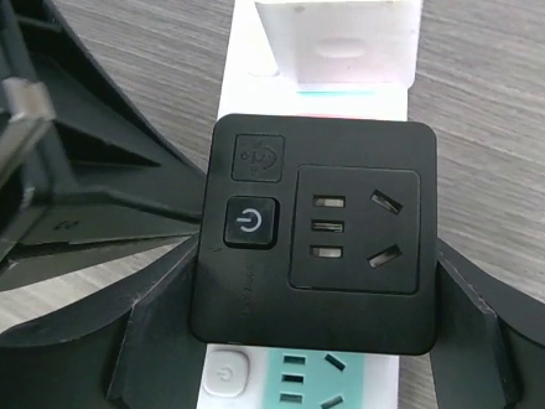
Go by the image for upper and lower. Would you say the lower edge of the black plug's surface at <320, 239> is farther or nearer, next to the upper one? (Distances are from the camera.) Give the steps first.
Normal (right, down, forward): [-0.13, -0.24, -0.96]
Result: nearer
